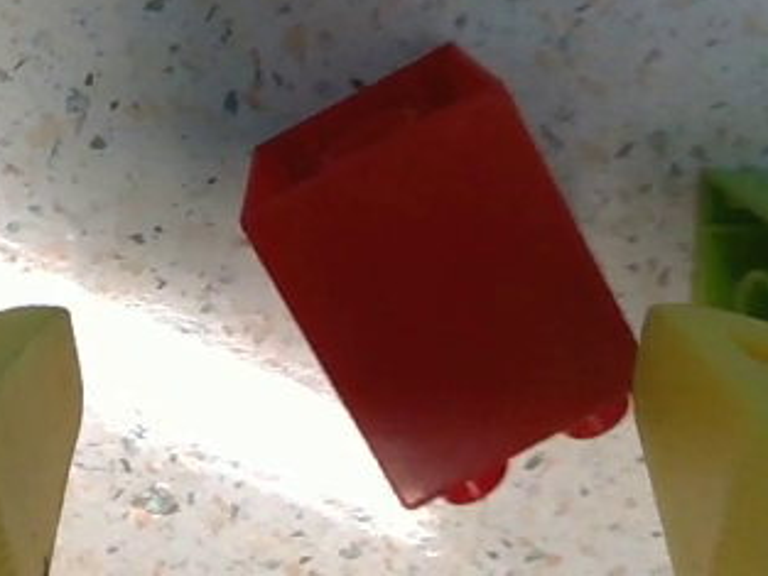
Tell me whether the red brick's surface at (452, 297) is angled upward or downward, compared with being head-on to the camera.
Down.

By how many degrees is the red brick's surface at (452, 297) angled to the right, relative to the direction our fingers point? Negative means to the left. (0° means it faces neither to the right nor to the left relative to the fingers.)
2

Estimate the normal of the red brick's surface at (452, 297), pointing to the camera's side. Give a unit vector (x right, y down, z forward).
(0.06, 0.37, -0.93)

